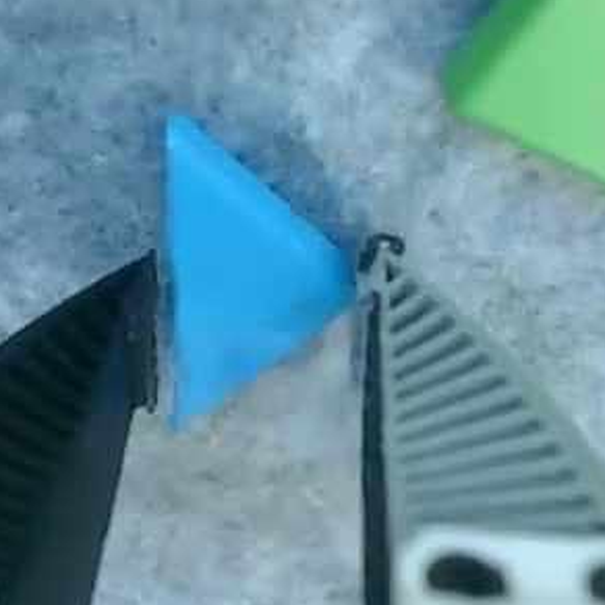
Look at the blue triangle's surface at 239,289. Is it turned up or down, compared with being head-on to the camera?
Down.

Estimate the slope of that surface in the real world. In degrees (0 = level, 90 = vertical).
9°.

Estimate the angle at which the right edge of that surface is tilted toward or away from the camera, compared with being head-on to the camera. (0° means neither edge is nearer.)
3° away from the camera.

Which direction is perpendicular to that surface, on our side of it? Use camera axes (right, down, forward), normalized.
x=0.10, y=0.50, z=-0.86

